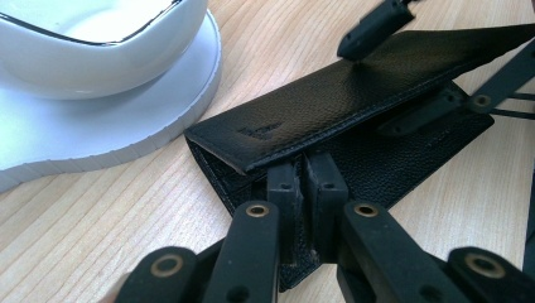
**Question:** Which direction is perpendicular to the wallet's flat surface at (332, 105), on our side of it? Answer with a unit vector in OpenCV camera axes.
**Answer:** (-0.24, -0.81, -0.53)

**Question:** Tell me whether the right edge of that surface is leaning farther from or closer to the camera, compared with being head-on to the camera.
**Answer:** Closer

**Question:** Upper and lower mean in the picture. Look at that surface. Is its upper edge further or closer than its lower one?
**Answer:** Further

